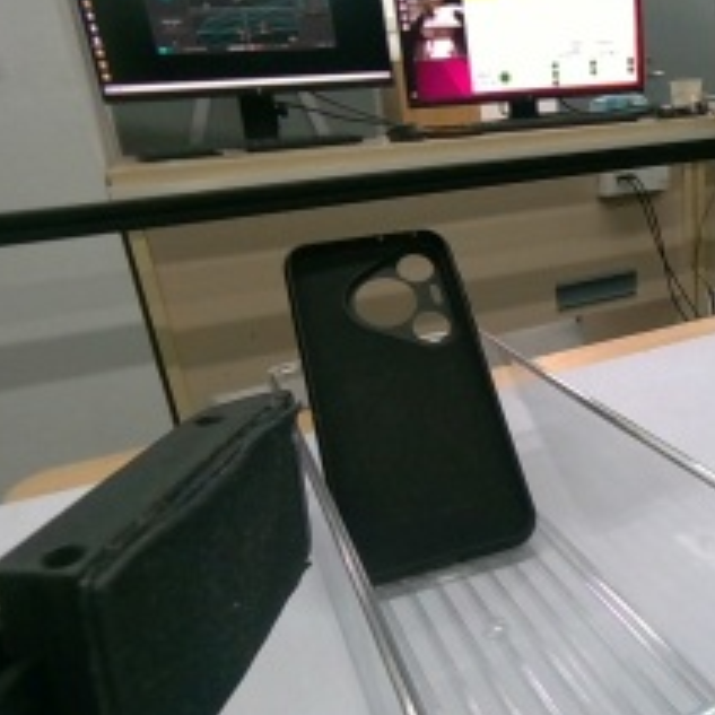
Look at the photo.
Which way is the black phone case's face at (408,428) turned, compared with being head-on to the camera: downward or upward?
upward

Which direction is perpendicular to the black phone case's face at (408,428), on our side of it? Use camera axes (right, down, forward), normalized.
(-0.06, -0.54, -0.84)

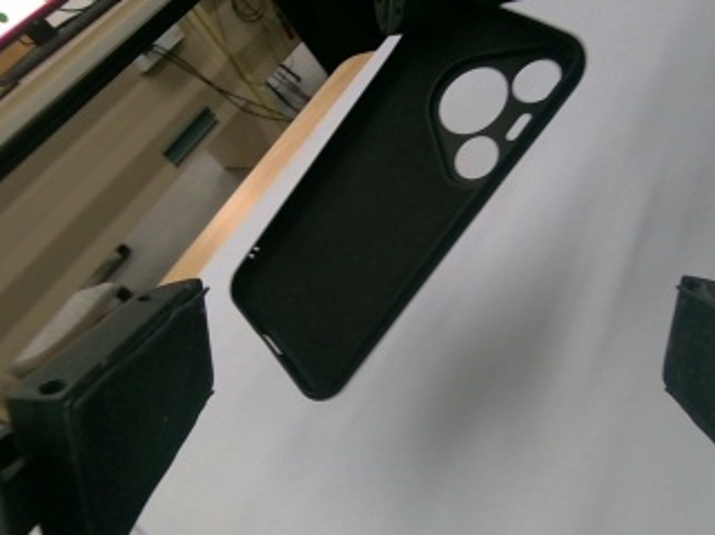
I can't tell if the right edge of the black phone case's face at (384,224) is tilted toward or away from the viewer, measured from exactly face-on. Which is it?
toward the viewer

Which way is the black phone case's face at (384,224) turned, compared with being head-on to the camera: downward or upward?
upward

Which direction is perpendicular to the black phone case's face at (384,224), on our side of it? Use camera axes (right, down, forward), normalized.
(-0.51, -0.21, -0.83)

